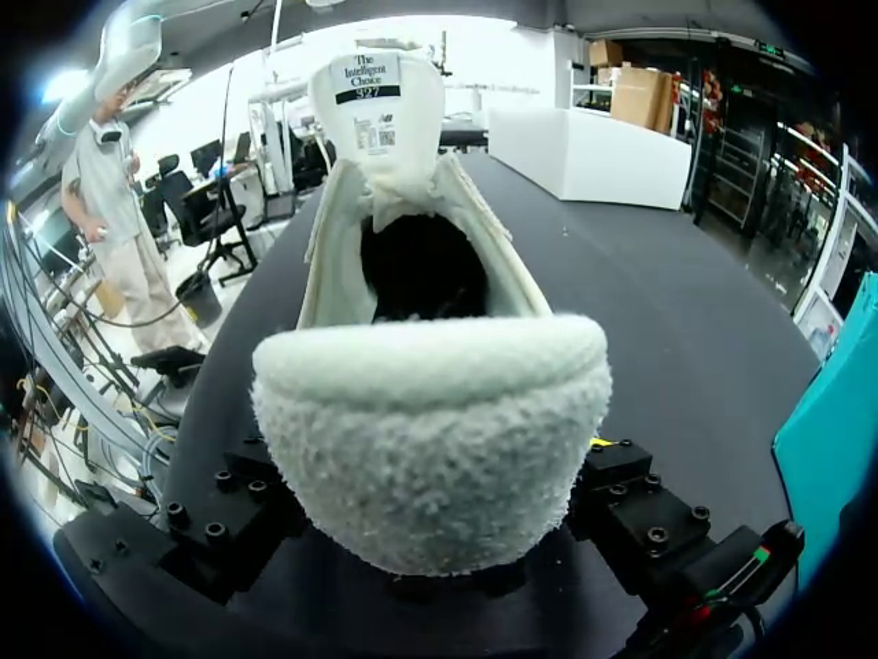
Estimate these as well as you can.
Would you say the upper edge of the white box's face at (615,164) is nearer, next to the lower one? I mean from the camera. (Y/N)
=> Y
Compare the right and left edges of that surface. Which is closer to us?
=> Left.
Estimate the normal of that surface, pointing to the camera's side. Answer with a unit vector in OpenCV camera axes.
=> [0.15, 0.70, -0.70]
